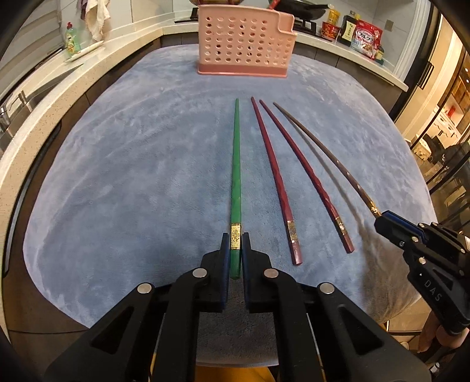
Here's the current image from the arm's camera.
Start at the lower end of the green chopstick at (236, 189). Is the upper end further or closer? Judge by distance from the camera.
Further.

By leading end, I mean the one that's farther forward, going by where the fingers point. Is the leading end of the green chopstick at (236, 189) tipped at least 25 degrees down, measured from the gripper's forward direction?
No.

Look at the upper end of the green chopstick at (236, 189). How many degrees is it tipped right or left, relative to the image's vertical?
0 degrees.

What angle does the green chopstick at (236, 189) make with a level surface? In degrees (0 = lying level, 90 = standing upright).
8 degrees.

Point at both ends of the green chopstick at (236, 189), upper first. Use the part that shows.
(236, 98) and (235, 279)

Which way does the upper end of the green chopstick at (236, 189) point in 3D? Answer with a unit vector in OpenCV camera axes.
(0.01, -0.79, 0.61)

